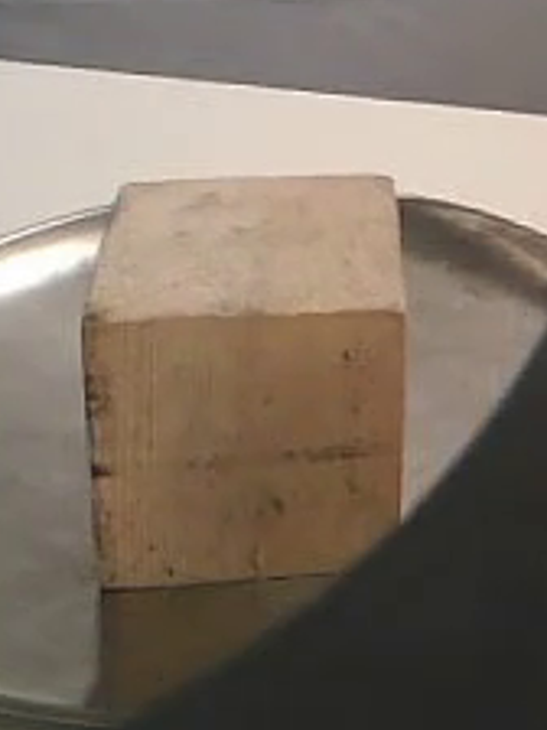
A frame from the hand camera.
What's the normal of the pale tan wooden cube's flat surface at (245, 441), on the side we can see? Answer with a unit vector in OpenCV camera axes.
x=0.01, y=0.55, z=-0.84
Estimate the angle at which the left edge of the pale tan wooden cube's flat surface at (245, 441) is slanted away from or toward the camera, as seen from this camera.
0 deg
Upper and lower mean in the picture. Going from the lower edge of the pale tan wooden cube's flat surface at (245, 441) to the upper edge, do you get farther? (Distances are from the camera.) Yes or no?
no
